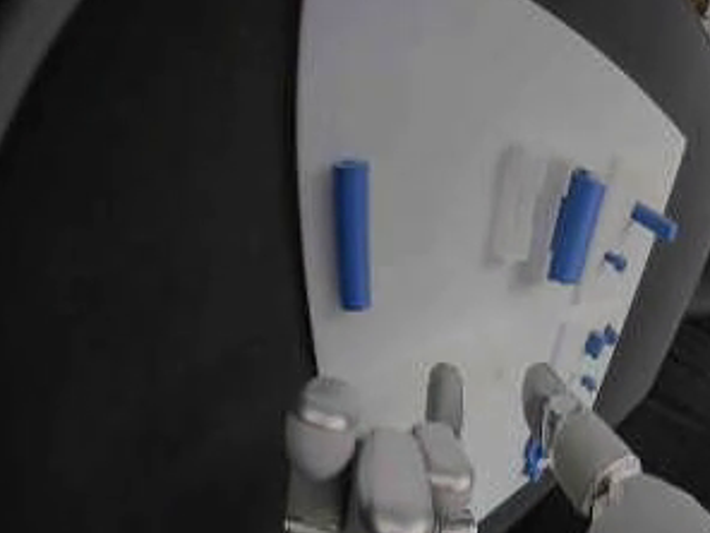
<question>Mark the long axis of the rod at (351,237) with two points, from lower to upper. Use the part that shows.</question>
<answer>(355,311) and (350,161)</answer>
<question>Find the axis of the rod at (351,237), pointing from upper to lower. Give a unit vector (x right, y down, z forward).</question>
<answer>[0.07, 0.94, 0.34]</answer>
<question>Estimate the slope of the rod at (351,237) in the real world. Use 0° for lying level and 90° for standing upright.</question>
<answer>1°</answer>
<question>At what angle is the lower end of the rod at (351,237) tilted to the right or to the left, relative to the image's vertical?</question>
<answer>right by 2°</answer>
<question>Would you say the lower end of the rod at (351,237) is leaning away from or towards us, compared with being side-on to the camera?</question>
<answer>away</answer>
